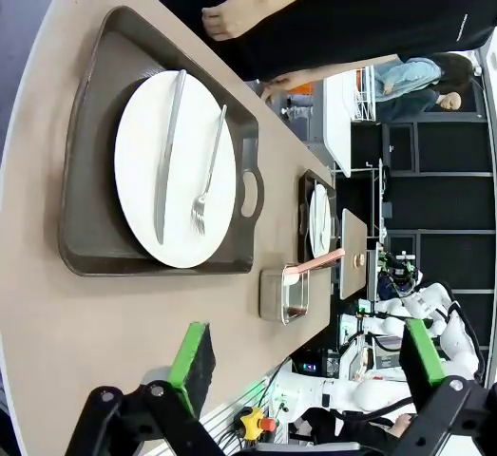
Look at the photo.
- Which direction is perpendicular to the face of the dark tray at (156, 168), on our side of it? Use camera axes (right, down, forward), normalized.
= x=0.85, y=-0.02, z=-0.53
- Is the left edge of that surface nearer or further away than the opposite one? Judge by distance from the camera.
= Nearer
